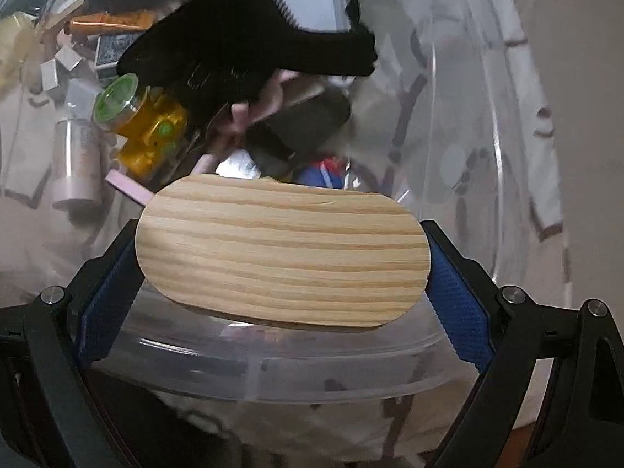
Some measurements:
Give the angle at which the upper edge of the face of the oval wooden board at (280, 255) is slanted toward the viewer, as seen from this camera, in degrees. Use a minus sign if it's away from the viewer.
-6

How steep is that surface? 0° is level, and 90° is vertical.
6 degrees

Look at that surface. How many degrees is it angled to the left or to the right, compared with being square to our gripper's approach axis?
to the left by 2 degrees

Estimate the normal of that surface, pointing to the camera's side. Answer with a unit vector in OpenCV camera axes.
[0.06, -0.17, -0.98]

